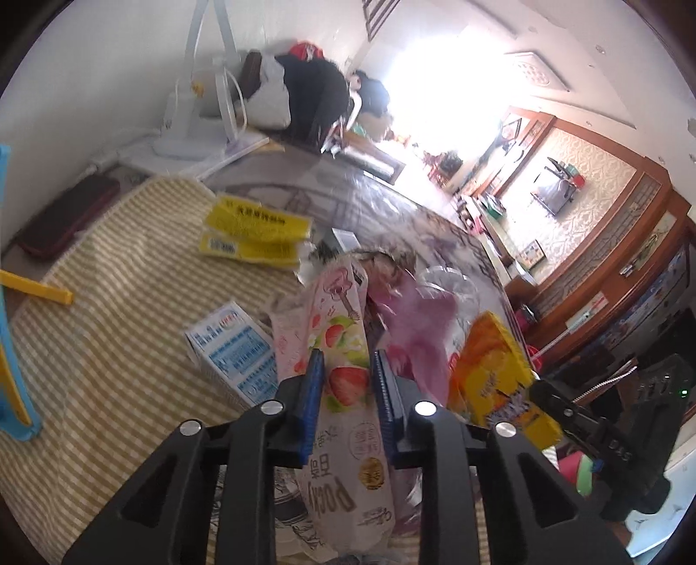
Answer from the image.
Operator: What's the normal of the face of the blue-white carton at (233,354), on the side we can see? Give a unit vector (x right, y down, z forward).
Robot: [0.44, -0.64, -0.63]
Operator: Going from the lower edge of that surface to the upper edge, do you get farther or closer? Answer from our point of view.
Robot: Farther
